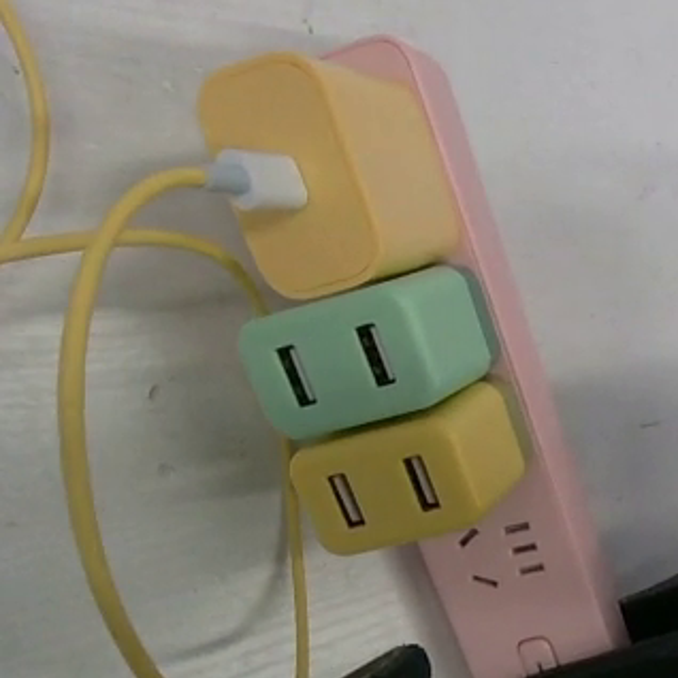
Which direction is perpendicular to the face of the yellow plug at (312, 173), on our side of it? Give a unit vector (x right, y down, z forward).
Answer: [-0.38, 0.10, -0.92]
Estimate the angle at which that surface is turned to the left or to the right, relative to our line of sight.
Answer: To the left by 23°.
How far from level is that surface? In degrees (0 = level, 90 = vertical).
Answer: 46°.
